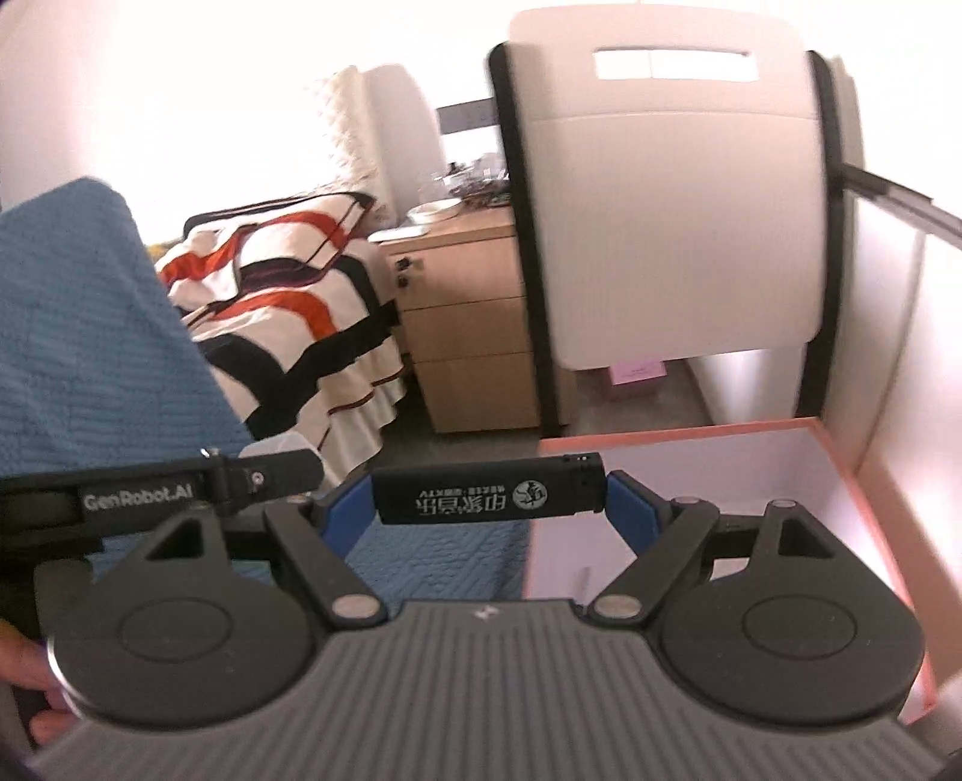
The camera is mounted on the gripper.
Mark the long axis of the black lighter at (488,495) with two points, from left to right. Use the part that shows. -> (369,501) and (607,482)
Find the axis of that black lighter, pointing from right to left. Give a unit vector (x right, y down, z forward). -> [-1.00, 0.08, 0.02]
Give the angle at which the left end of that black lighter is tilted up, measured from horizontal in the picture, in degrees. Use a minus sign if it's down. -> -4
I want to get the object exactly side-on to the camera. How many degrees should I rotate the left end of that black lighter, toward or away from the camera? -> Turn it toward the camera by 1°.
